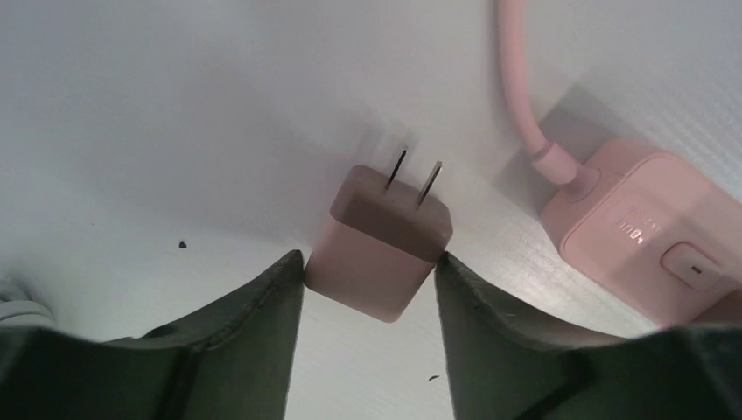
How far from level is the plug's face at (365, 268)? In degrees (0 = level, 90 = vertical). 2 degrees
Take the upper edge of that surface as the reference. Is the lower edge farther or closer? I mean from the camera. farther
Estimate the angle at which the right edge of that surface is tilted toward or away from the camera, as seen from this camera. 7 degrees toward
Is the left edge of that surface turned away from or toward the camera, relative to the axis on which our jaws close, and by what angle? 5 degrees away
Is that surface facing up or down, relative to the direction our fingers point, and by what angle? 26 degrees up
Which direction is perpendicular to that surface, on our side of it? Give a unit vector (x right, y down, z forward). x=-0.08, y=0.41, z=-0.91
